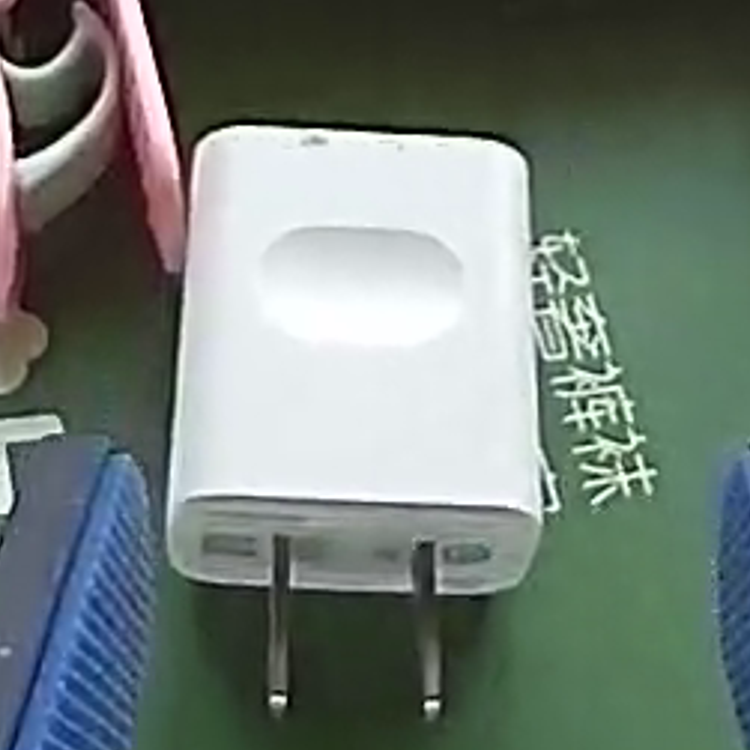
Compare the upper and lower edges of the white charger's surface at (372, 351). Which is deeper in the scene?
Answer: upper
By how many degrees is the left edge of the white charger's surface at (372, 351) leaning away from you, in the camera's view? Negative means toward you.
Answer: -5
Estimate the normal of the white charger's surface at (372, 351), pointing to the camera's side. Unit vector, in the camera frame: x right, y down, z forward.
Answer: [0.09, -0.46, -0.88]
